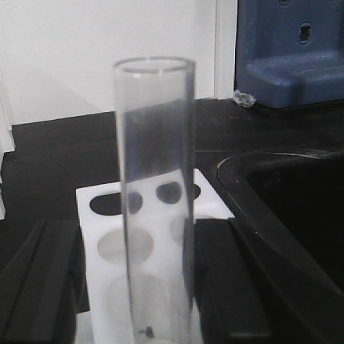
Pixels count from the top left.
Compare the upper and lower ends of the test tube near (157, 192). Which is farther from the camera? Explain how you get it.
Ends: upper (155, 56); lower (159, 343)
Axis, lower to upper (right, down, forward): (0.00, -0.95, -0.33)
Result: the lower end
